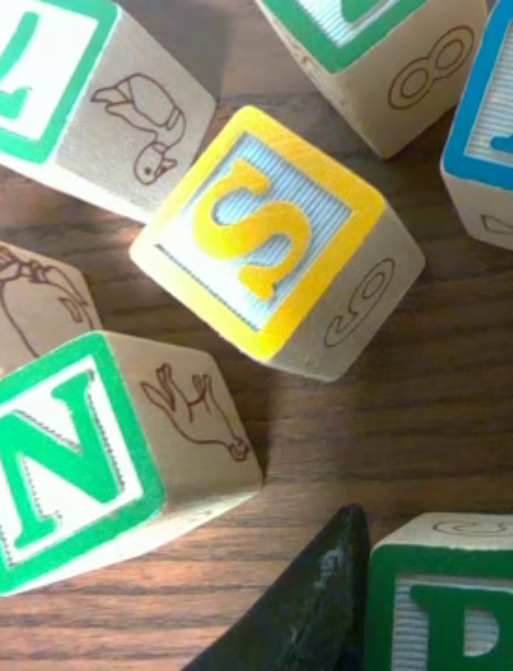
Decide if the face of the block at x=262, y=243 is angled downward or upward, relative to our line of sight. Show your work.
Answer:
Normal (right, down, forward): [-0.44, -0.15, -0.89]
Result: Up
